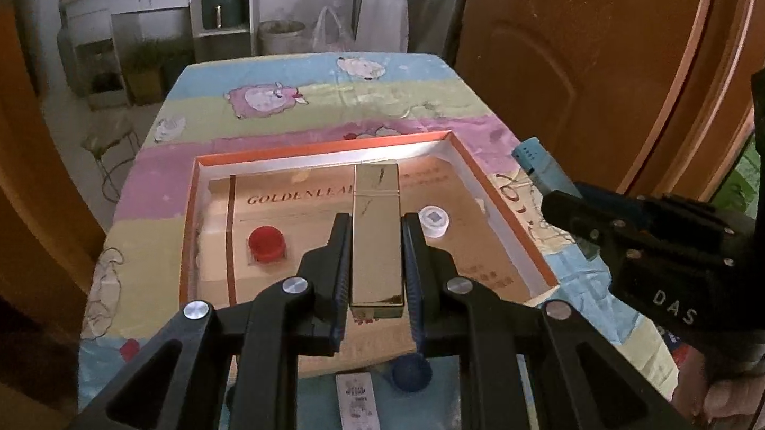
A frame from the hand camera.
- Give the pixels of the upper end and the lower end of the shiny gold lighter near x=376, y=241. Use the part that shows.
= x=374, y=164 and x=378, y=318
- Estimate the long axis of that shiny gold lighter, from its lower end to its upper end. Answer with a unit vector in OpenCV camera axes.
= (-0.03, -0.90, 0.43)
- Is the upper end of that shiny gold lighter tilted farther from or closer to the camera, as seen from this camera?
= Farther from the camera
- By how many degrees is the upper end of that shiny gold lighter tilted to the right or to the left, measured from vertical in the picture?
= 2° to the left
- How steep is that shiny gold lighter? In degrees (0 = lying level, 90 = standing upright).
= 15°
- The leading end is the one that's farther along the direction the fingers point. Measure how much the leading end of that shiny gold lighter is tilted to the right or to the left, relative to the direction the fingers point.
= 2° to the left
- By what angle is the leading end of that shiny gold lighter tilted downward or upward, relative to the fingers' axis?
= 36° upward
